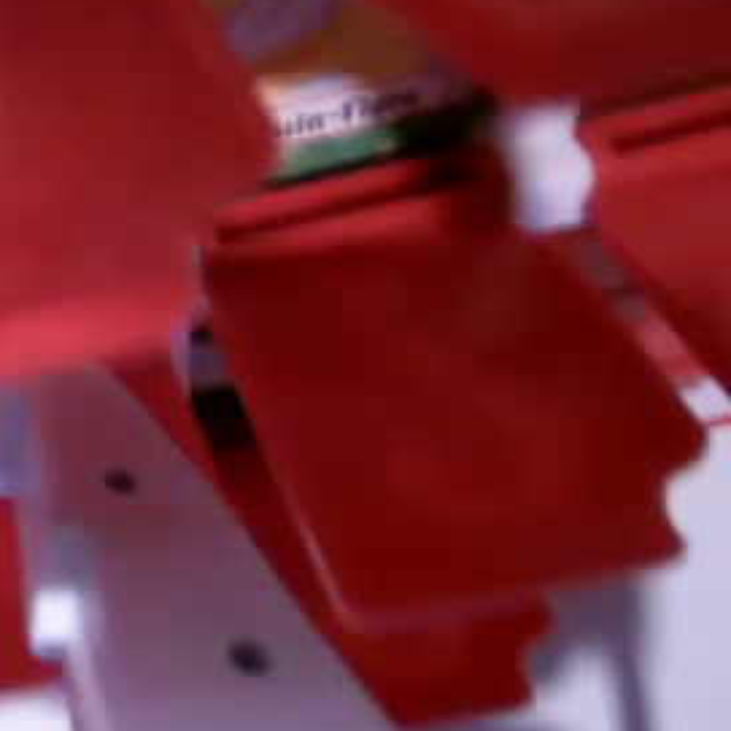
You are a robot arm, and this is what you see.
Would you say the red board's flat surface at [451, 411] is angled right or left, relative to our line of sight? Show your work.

Normal (right, down, forward): x=0.13, y=-0.57, z=-0.81
Result: right

